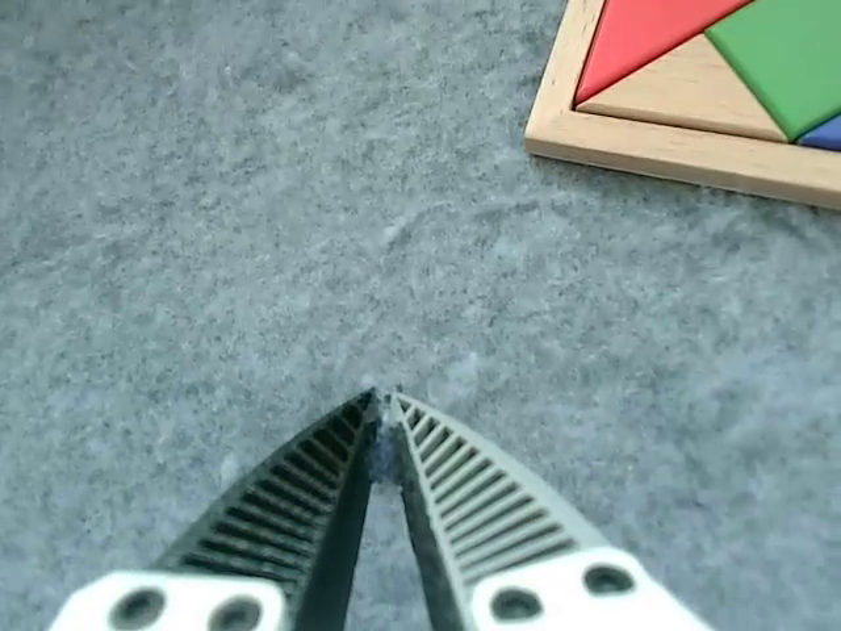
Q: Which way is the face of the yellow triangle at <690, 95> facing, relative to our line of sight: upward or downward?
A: upward
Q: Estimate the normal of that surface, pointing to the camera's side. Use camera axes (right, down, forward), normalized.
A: (-0.27, -0.18, -0.95)
